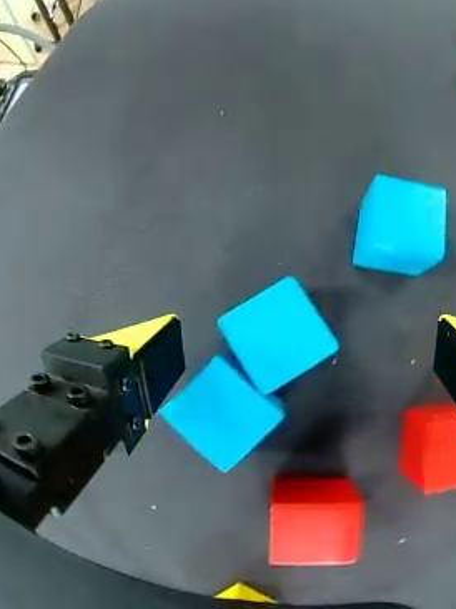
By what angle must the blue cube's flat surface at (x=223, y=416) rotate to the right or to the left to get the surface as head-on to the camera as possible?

Turn it right by 13°

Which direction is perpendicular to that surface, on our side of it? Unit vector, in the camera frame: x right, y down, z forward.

x=-0.20, y=-0.10, z=-0.97

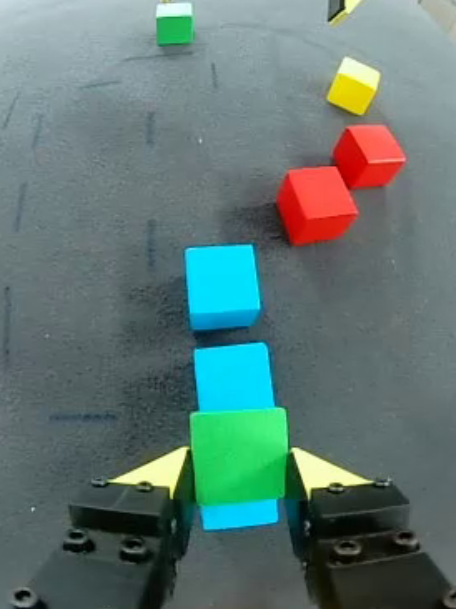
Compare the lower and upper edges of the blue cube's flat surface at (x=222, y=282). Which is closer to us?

Lower

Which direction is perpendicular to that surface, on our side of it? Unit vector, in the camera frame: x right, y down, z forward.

x=0.08, y=-0.29, z=-0.95

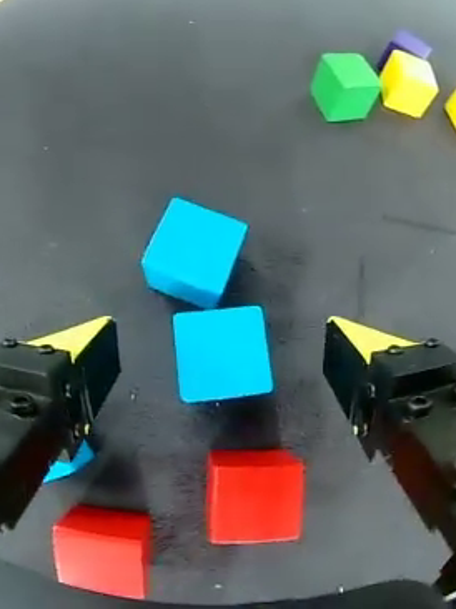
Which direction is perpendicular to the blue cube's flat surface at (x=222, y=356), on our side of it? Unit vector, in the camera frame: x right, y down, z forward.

x=0.08, y=-0.22, z=-0.97

